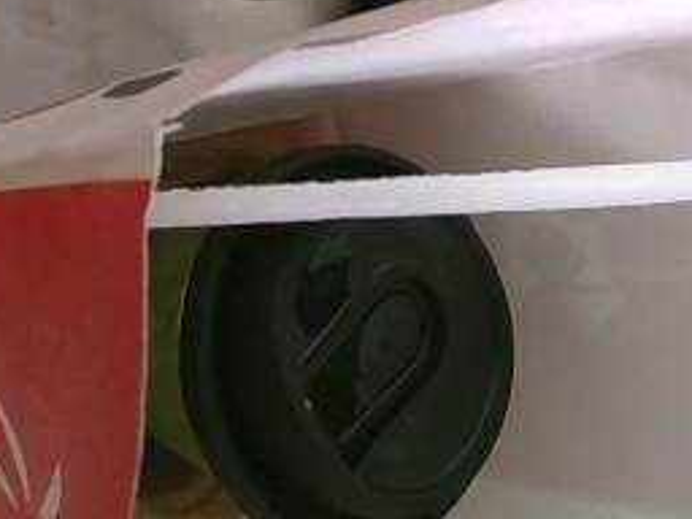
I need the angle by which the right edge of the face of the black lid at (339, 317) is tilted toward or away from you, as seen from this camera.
Away from me by 38°
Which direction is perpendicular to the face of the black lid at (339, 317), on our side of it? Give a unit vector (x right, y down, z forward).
[0.62, -0.02, -0.78]
